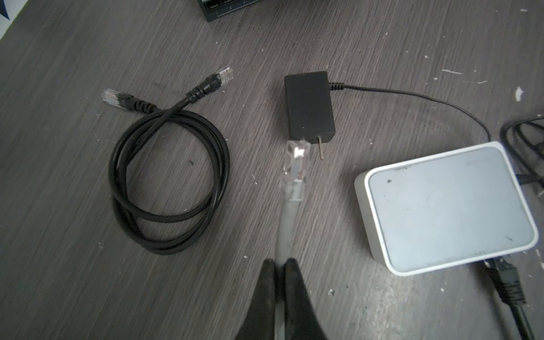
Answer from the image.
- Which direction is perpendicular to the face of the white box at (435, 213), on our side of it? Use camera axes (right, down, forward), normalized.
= [-0.08, -0.14, -0.99]
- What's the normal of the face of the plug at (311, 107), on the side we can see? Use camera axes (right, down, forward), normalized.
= [-0.08, -0.15, -0.98]
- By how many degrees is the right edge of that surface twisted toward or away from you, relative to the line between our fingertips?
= toward by 4°
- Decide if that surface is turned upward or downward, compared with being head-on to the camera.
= up
